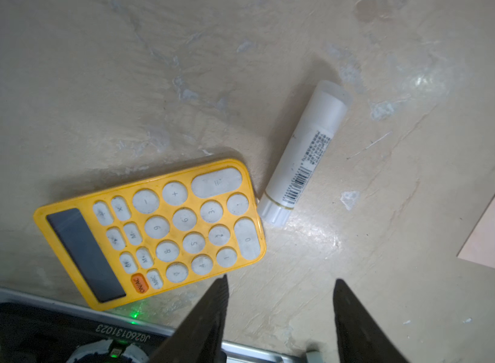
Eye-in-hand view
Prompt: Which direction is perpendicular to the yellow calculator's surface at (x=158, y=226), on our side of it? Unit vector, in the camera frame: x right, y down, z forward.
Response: (0.02, 0.33, -0.95)

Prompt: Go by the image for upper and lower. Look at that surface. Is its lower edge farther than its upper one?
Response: Yes.

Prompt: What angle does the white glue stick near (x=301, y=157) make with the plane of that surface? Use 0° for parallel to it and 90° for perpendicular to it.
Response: 1°.

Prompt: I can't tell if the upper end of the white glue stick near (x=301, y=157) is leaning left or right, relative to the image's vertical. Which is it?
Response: Right.

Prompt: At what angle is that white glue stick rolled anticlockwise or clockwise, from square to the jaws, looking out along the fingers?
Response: Clockwise by 29°.

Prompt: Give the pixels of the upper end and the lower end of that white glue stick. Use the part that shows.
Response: (x=339, y=85) and (x=266, y=222)

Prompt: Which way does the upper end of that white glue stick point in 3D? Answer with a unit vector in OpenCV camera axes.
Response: (0.43, -0.85, -0.31)

